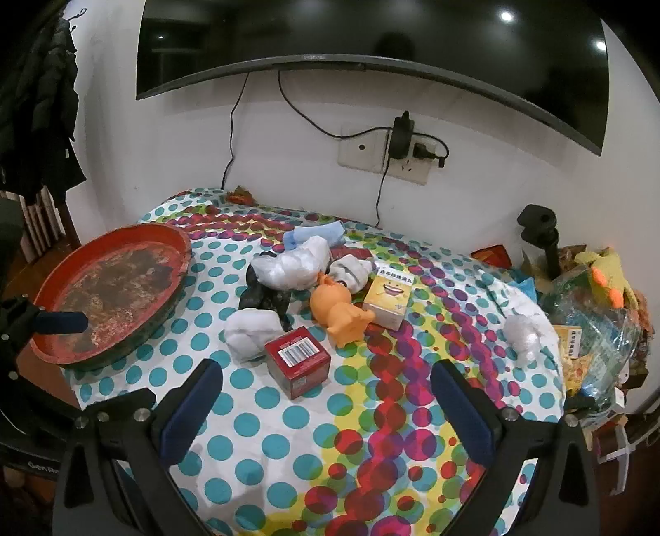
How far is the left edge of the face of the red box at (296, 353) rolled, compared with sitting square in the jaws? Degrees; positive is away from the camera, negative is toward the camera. -5
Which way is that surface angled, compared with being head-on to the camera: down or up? up
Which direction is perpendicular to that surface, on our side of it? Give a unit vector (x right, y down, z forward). [0.09, -0.80, -0.60]
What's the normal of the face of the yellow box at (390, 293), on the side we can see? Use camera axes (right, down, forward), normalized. [0.09, -0.80, -0.60]
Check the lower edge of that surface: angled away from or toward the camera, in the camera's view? toward the camera
